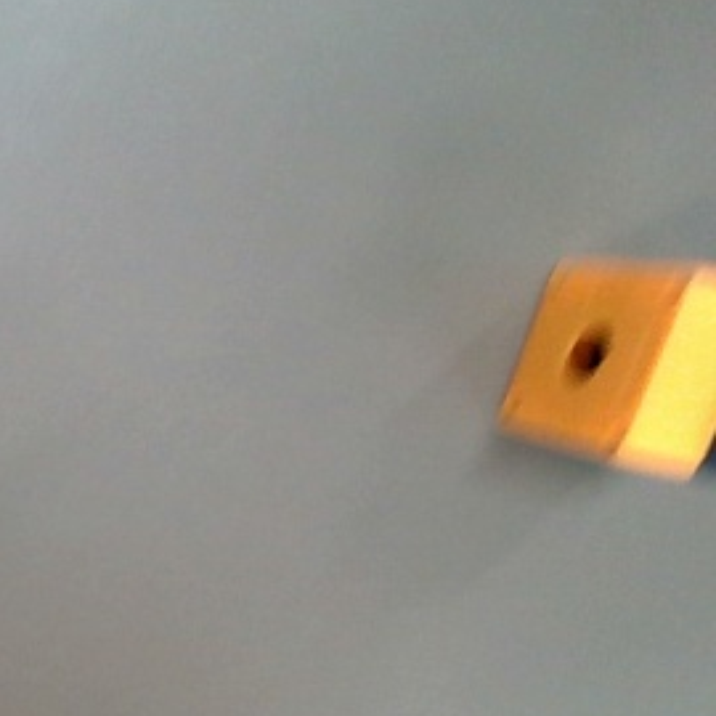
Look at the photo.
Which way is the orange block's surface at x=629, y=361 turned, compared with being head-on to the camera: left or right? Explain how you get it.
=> Normal (right, down, forward): x=-0.85, y=-0.23, z=-0.48
Result: Left
